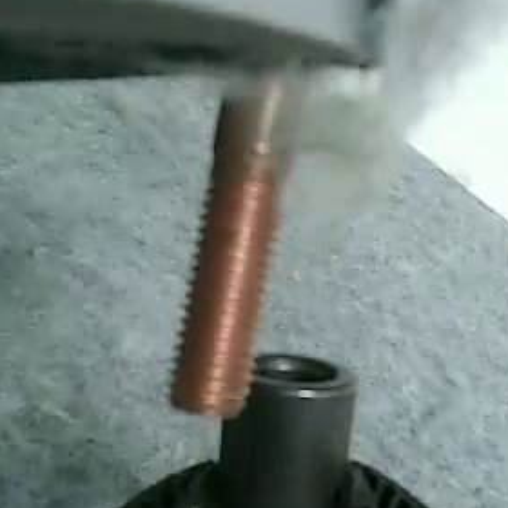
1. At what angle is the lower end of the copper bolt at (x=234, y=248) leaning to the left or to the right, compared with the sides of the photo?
left by 9 deg
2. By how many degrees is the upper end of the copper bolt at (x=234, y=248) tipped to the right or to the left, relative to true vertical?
left by 20 deg
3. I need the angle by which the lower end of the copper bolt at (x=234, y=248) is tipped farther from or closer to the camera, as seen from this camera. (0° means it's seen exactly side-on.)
farther by 4 deg
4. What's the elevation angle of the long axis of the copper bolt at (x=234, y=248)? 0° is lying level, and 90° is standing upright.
55 deg
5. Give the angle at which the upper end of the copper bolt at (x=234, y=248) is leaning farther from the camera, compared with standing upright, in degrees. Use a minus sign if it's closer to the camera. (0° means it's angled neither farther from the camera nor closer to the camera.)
31
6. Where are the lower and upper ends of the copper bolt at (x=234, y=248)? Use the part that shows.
(x=208, y=415) and (x=262, y=75)
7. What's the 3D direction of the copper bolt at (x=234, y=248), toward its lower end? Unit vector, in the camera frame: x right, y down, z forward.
(-0.17, 0.98, 0.07)
